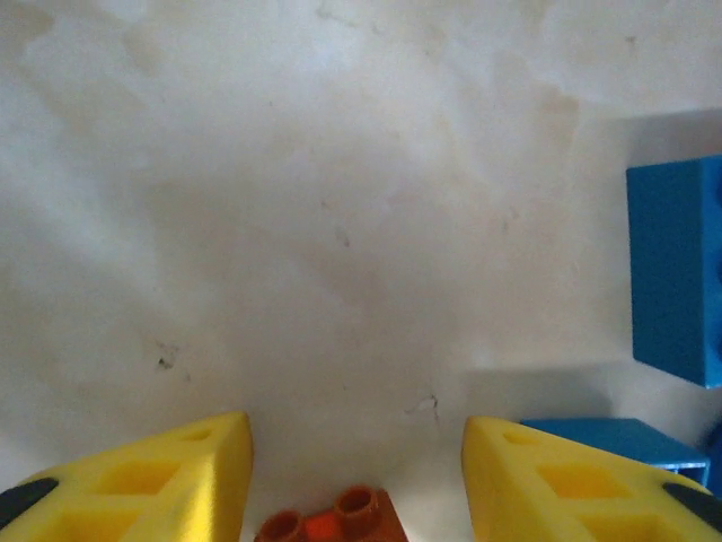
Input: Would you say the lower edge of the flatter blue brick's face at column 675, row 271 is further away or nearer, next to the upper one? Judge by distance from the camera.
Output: further away
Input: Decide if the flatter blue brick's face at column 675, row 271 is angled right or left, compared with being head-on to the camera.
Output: left
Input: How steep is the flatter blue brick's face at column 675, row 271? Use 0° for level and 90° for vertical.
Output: 89°
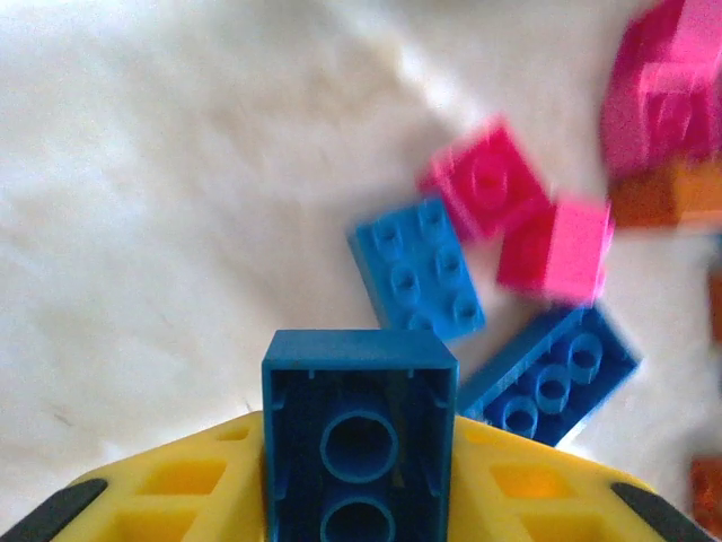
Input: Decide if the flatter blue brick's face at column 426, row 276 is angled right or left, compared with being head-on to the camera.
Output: right
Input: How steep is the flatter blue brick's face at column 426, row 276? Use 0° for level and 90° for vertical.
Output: 2°
